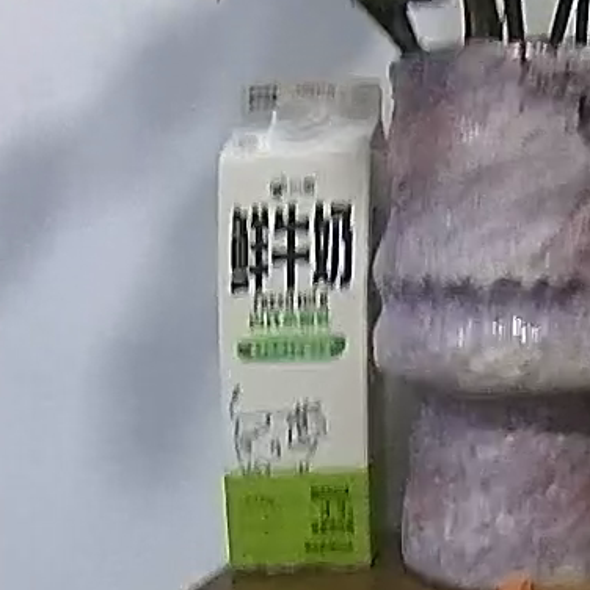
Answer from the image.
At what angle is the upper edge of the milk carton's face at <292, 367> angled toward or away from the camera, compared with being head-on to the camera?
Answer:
8 degrees toward
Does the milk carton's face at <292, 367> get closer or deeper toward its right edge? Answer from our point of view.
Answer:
closer
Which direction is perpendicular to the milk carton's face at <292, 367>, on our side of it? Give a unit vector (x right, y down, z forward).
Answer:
(-0.21, 0.07, -0.97)
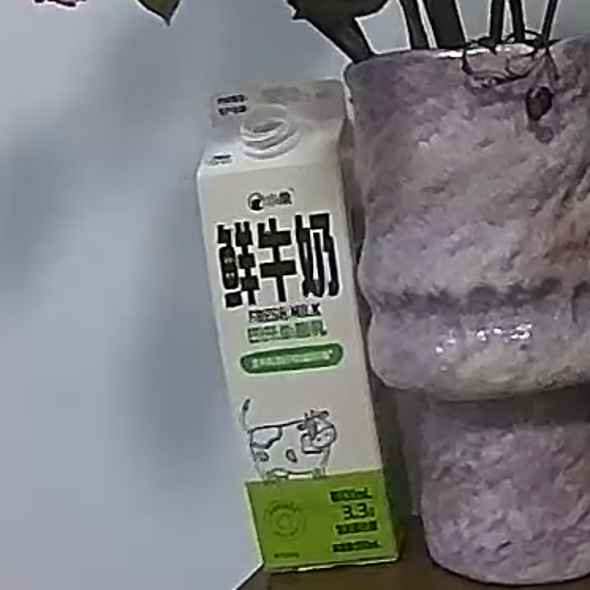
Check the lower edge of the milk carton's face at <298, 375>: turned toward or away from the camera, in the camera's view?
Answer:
away
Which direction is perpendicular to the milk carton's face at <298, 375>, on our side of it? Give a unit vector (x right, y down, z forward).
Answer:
(-0.24, 0.17, -0.95)
